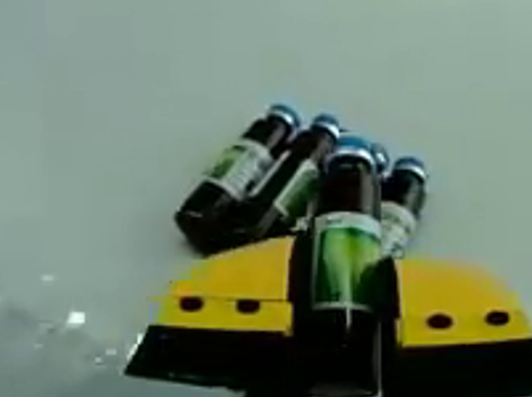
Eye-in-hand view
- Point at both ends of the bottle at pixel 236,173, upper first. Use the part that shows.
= 288,106 and 183,238
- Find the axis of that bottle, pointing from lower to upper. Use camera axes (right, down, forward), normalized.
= (0.51, -0.72, 0.47)
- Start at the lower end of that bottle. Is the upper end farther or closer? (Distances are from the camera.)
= Farther
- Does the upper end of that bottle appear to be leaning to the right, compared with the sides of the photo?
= Yes
